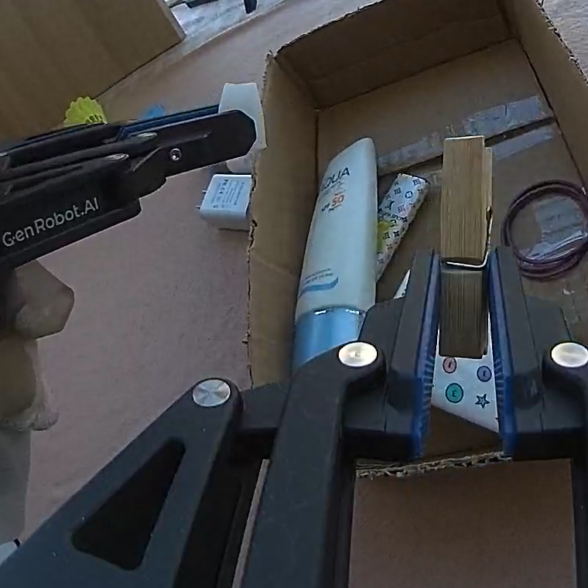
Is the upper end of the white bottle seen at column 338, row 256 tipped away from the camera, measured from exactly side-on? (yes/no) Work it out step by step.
Ends: upper column 360, row 136; lower column 321, row 375
Axis, lower to upper (right, down, forward): [0.20, -0.88, 0.44]
Result: yes
